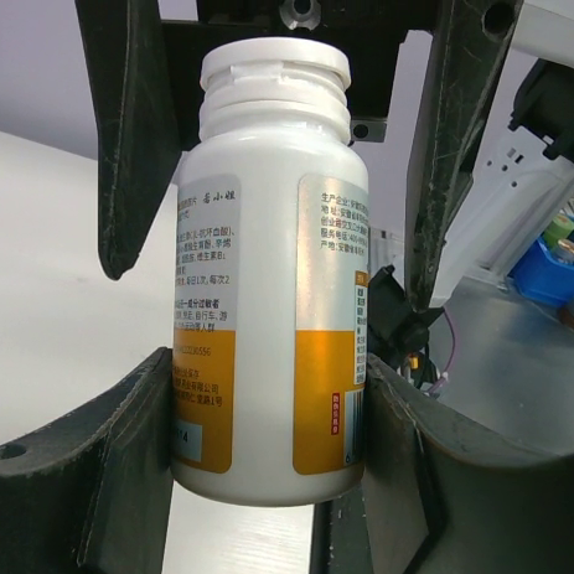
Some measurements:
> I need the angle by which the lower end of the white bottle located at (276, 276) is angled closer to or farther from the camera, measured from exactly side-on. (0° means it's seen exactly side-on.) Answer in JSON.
{"direction": "closer", "degrees": 8}
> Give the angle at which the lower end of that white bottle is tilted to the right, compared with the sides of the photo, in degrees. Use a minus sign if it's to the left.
-1
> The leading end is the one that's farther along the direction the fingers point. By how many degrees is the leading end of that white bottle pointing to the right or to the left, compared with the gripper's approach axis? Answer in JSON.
{"direction": "right", "degrees": 1}
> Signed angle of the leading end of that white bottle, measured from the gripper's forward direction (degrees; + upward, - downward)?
36
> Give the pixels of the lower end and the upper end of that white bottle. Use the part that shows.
(273, 505) and (279, 37)
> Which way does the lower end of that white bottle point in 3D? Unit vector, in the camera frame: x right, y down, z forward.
(-0.01, 1.00, -0.09)
